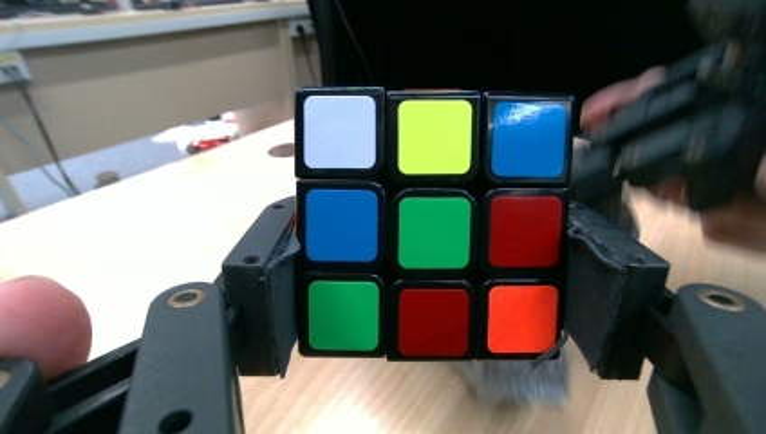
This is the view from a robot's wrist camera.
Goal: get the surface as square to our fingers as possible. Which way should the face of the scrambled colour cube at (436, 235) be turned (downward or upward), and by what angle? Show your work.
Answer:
Normal (right, down, forward): [-0.02, 0.08, -1.00]
Fingers: [0.00, -0.32, 0.95]
Result: Turn it down by 14 deg
